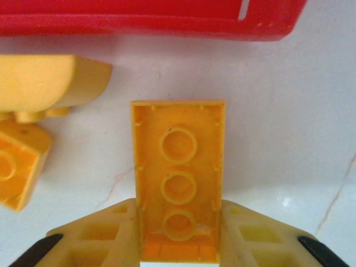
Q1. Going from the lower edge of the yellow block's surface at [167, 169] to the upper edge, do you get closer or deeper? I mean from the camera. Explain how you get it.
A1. Normal (right, down, forward): (-0.03, 0.18, -0.98)
Result: closer

